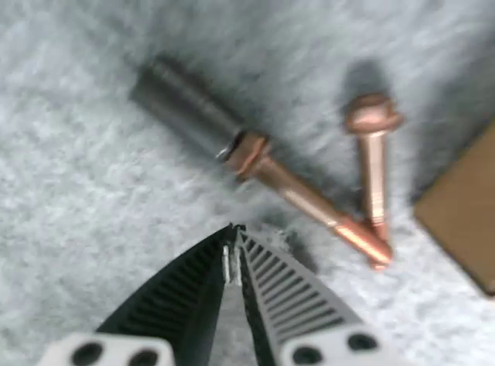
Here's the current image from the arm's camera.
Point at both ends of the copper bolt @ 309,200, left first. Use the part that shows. 235,146 and 391,260
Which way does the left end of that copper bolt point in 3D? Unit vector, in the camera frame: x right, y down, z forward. (-0.79, -0.55, -0.27)
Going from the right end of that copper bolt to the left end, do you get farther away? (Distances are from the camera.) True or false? False.
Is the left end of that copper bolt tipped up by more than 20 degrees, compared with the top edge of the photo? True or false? True.
